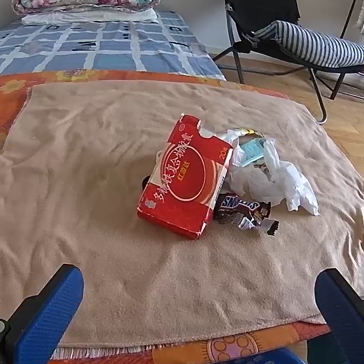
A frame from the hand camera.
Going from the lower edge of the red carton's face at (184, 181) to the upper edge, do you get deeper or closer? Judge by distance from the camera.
Deeper.

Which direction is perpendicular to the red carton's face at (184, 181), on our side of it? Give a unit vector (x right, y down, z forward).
[0.16, -0.40, -0.91]

